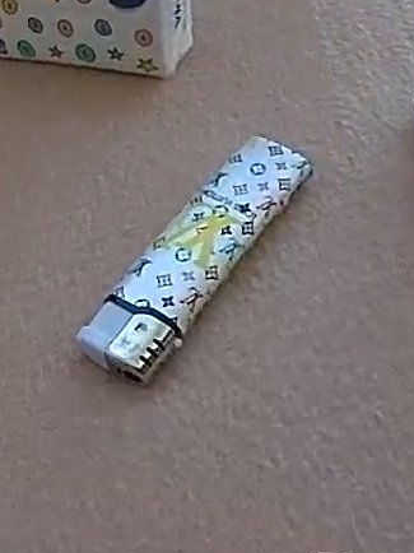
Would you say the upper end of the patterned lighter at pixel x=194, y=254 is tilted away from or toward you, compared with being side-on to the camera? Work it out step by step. Ends: upper x=290, y=144; lower x=104, y=369
Axis, lower to upper (right, down, forward): [0.57, -0.70, 0.43]
Result: away from me
